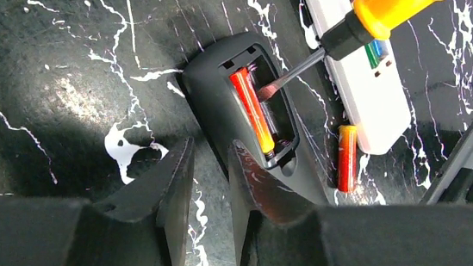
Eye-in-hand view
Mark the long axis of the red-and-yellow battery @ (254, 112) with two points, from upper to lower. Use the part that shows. (237, 70) and (272, 155)
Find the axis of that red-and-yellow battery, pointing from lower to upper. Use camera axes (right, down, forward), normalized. x=-0.37, y=-0.86, z=-0.36
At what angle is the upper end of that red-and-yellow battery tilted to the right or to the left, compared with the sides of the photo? 22 degrees left
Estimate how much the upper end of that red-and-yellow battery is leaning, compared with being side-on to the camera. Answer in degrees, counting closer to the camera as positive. 19
